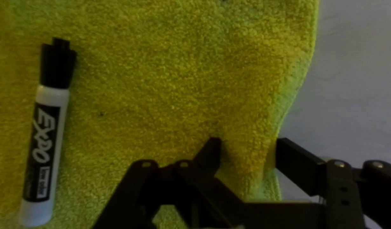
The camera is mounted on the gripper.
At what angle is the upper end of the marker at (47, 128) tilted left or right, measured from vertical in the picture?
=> right by 8°
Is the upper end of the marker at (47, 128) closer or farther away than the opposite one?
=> closer
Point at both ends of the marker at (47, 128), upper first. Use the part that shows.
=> (59, 38) and (34, 226)
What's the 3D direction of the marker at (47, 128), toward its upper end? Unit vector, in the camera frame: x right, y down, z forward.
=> (0.23, -0.96, -0.17)
